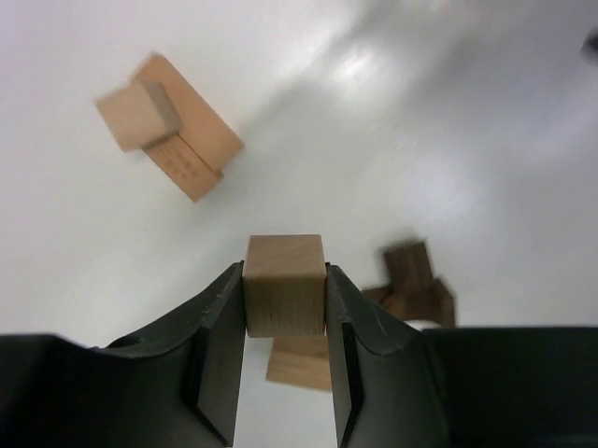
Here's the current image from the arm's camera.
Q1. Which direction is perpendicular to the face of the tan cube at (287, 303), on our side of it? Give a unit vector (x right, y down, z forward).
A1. (0.00, 0.43, -0.90)

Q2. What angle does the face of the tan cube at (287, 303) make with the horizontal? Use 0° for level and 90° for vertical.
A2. 7 degrees

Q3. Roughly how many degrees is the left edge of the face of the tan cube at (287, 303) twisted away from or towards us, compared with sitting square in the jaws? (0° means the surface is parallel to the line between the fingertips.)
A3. 0 degrees

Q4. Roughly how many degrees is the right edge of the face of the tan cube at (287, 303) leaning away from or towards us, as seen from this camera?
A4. towards us by 2 degrees

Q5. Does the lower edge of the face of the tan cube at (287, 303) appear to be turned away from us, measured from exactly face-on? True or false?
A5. true

